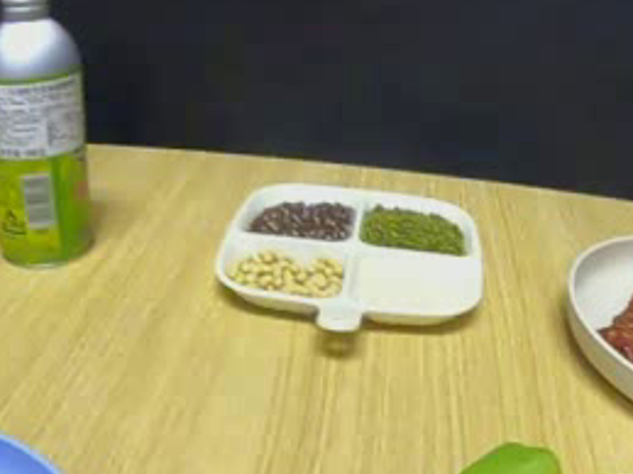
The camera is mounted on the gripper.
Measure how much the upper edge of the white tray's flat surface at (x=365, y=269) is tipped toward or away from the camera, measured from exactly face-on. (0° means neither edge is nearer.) Away from the camera by 59 deg
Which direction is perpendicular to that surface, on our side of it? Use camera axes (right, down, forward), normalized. x=0.05, y=-0.87, z=-0.48
